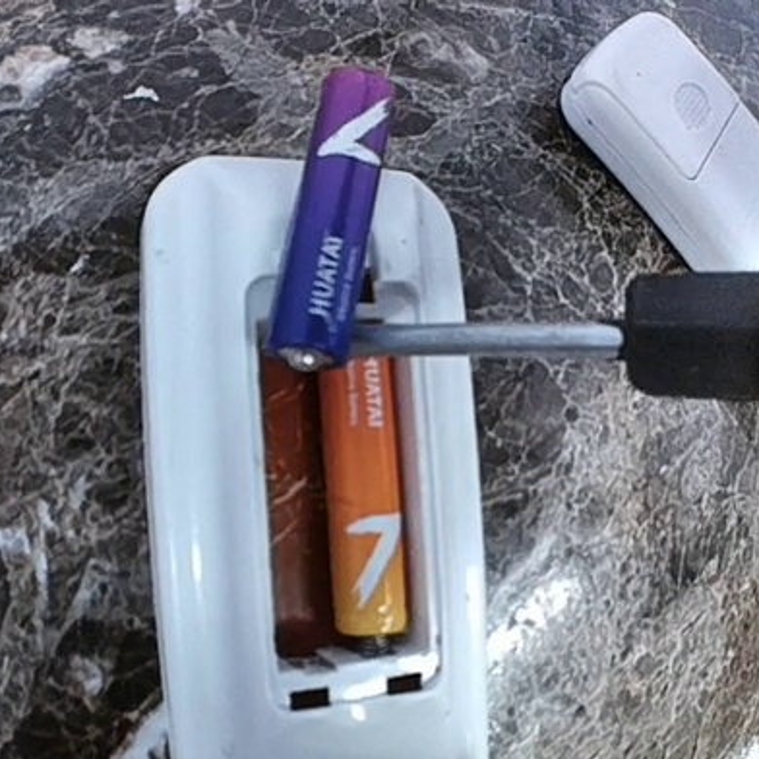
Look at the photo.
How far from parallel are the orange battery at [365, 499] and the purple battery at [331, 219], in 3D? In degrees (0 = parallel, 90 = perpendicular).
14°.

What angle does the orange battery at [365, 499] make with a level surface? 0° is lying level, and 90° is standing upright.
2°.

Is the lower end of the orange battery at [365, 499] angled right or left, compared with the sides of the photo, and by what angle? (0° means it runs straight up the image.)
Right by 3°.

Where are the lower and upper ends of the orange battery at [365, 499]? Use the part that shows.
[371, 640] and [357, 359]

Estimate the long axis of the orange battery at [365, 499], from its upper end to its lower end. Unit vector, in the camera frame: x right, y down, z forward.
x=0.06, y=0.98, z=-0.17

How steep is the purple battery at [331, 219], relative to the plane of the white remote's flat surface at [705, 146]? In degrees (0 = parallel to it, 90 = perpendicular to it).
0°.

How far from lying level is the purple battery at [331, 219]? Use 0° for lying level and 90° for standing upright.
1°.

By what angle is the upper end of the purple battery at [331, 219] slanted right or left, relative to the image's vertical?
Right by 11°.

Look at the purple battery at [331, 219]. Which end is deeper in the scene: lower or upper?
Upper.

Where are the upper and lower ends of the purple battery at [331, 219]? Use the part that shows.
[362, 69] and [301, 370]

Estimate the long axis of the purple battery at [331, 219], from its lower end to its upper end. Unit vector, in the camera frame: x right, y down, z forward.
x=0.16, y=-0.95, z=0.27

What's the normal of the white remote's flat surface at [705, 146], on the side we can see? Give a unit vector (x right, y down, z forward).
x=0.37, y=-0.20, z=-0.91

